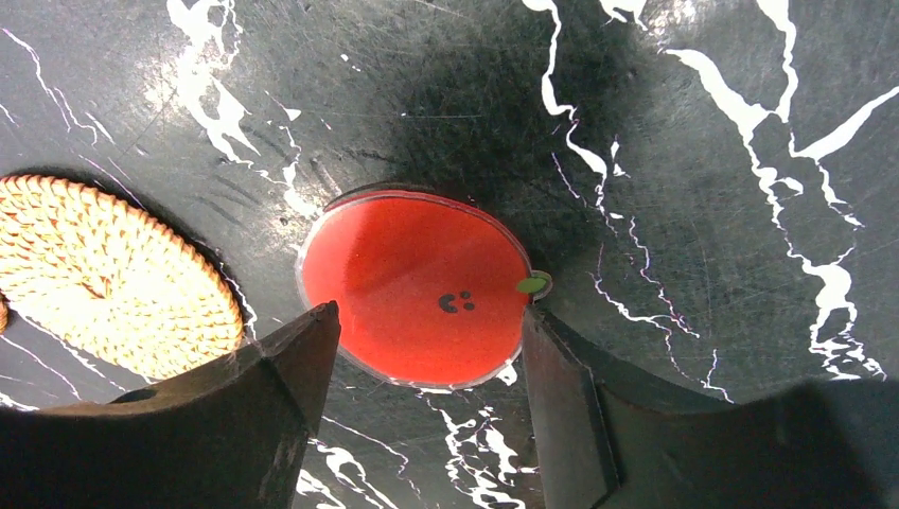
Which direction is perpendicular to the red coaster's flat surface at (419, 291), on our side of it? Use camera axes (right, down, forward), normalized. x=-0.12, y=0.58, z=-0.80
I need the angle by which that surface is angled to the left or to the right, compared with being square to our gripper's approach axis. 8 degrees left.
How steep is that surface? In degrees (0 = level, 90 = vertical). 2 degrees.
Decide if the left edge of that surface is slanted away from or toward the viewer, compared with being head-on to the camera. Away.
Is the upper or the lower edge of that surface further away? Lower.
